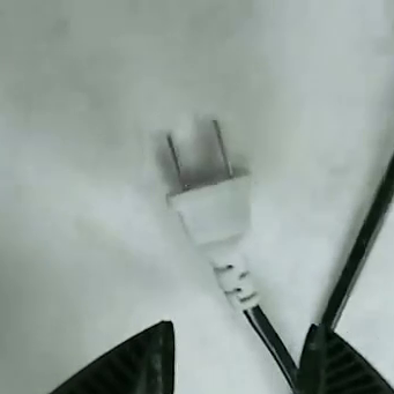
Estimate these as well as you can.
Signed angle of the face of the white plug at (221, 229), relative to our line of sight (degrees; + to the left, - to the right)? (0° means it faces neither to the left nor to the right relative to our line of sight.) -3
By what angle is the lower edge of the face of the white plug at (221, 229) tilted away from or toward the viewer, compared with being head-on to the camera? 22° away from the viewer
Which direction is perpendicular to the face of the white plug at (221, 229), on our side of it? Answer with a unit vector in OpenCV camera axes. (0.01, 0.32, -0.95)
